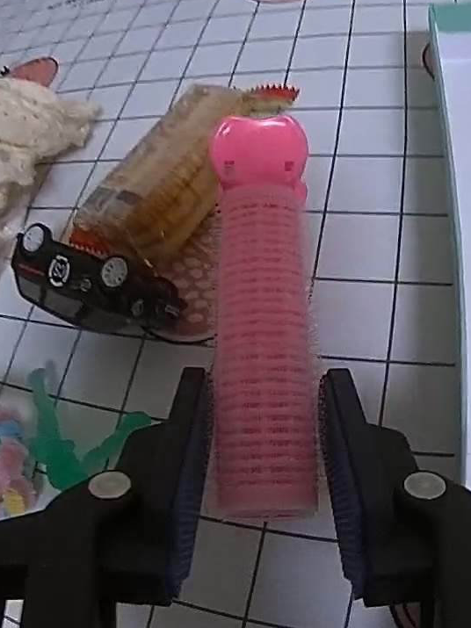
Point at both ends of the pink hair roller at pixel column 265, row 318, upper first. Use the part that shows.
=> column 262, row 114 and column 267, row 520
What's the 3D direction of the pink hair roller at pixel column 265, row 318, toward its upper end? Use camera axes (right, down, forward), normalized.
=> x=0.01, y=-0.93, z=0.38
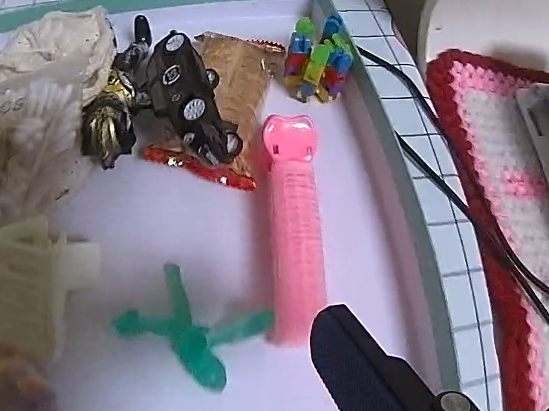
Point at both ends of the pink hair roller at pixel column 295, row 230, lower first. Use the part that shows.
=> column 298, row 346 and column 285, row 113
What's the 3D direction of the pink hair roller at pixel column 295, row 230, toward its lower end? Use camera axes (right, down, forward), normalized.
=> x=0.05, y=0.91, z=-0.40
